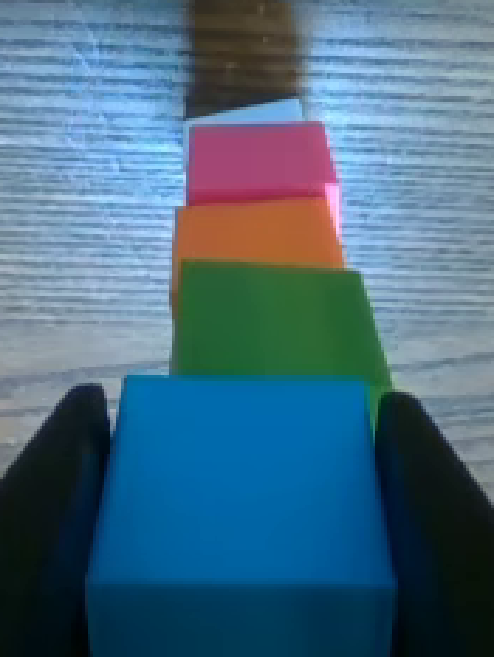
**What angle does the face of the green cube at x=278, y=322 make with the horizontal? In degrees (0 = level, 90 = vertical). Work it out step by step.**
Normal (right, down, forward): x=-0.04, y=-0.77, z=-0.64
Up: x=0.04, y=0.58, z=-0.81
Result: 86°

